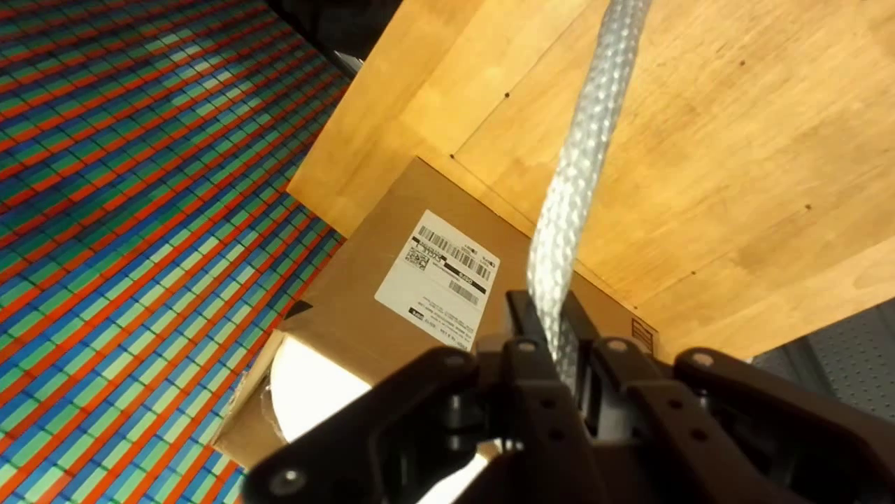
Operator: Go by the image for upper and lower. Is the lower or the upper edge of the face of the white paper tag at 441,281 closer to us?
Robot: Lower.
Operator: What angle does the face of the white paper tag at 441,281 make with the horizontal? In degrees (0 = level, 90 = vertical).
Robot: 89 degrees.
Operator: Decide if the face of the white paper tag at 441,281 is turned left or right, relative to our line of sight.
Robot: Right.
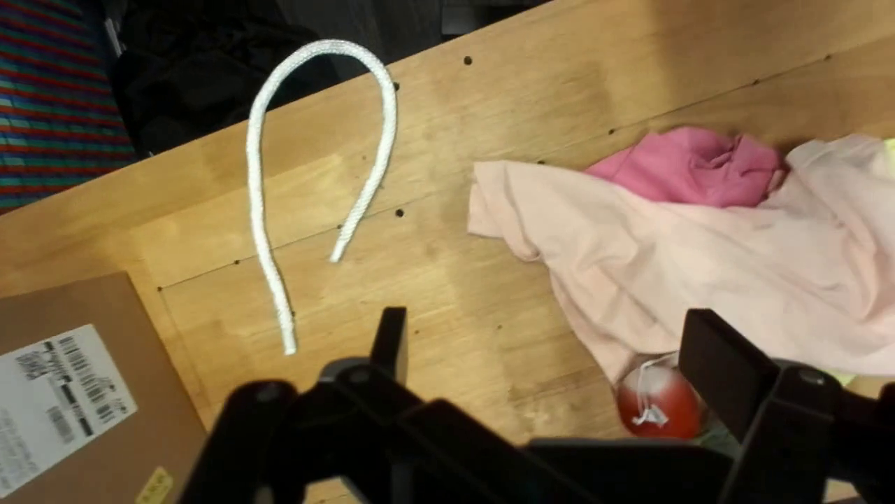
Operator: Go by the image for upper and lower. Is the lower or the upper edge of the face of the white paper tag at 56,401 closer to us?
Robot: Lower.
